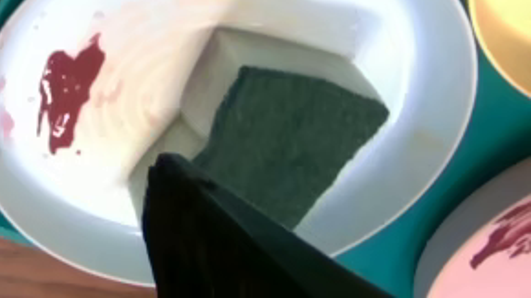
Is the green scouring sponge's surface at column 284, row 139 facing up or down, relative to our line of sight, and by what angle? down by 40 deg
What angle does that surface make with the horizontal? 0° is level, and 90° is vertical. 4 deg
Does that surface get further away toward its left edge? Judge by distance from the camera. no
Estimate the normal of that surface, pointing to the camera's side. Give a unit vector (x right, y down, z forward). [0.34, 0.61, -0.72]
